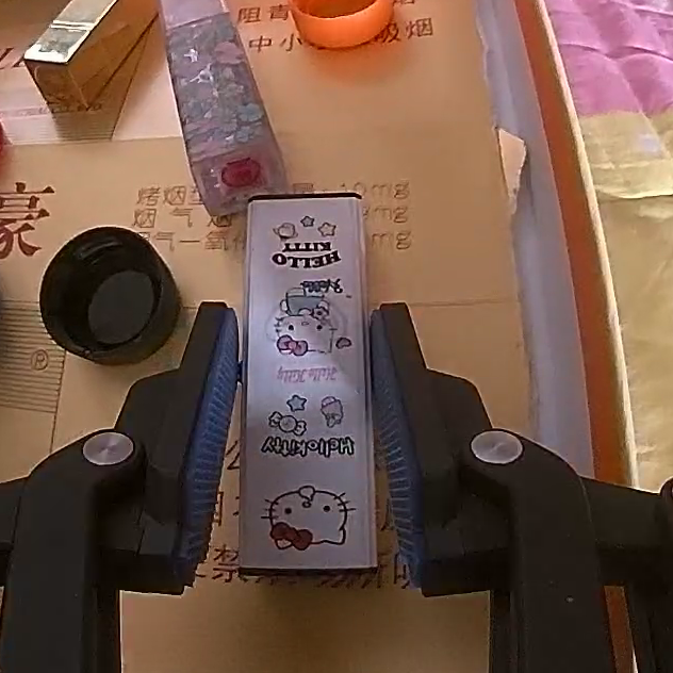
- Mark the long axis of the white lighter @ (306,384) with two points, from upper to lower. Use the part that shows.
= (305,192) and (306,574)
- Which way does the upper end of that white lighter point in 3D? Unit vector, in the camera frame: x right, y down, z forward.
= x=-0.02, y=-0.96, z=0.29
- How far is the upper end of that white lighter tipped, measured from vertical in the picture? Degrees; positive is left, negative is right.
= 0
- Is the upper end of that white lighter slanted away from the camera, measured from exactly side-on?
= yes
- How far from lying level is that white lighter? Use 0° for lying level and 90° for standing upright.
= 5 deg
